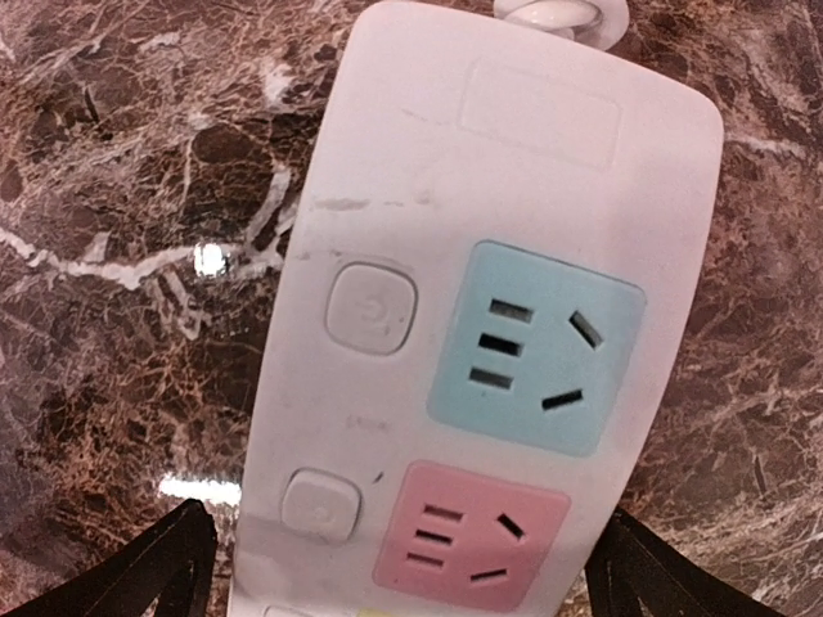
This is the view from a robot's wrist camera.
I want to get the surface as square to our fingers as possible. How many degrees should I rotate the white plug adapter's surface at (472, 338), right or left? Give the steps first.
Normal (right, down, forward): x=-0.07, y=0.10, z=-0.99
Fingers: x=-0.02, y=-0.43, z=0.90
Result: turn it 6 deg right
